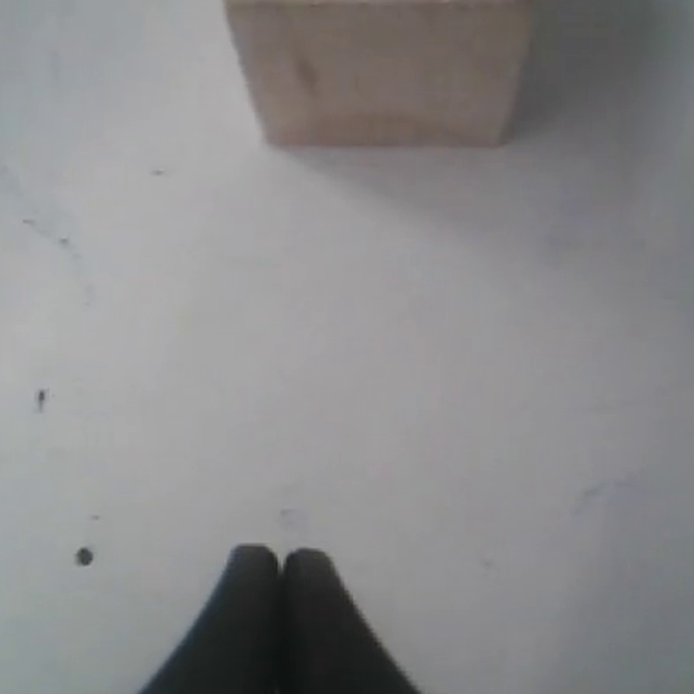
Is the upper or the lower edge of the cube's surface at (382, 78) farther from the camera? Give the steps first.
Normal (right, down, forward): [-0.08, 0.97, -0.23]
Result: Lower.
